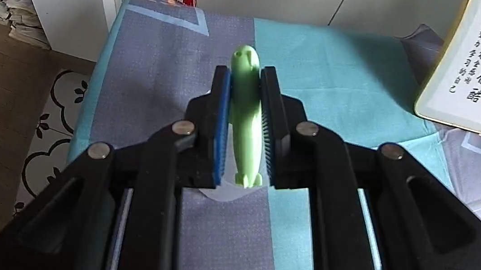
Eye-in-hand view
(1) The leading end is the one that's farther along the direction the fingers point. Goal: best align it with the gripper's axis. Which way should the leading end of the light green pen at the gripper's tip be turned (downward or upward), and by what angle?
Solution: Turn it down by 57°.
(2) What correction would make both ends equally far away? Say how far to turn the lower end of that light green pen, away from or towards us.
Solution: Turn it towards us by 6°.
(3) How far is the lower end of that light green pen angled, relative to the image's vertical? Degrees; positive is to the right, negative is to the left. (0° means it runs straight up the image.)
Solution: 2
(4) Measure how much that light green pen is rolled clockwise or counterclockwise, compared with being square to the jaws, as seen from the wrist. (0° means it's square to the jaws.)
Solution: CCW by 3°.
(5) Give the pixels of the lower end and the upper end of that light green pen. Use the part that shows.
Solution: (x=249, y=187) and (x=243, y=45)
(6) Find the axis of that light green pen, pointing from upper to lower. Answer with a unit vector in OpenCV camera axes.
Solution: (0.04, 0.99, 0.16)
